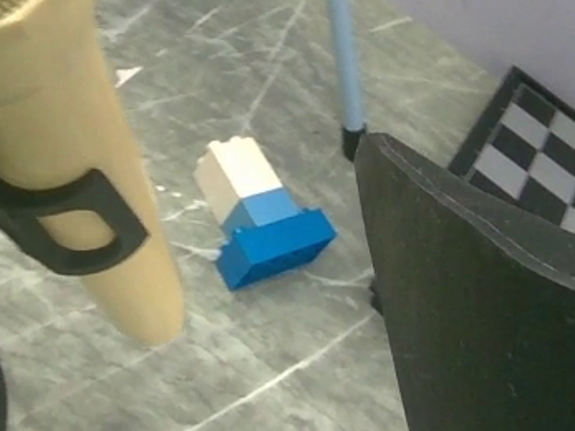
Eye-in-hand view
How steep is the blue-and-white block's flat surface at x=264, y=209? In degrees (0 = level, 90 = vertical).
1 degree
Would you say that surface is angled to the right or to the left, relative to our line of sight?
Right
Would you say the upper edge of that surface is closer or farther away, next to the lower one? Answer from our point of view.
Farther away
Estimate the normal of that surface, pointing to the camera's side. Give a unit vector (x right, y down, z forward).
x=0.43, y=-0.52, z=-0.74
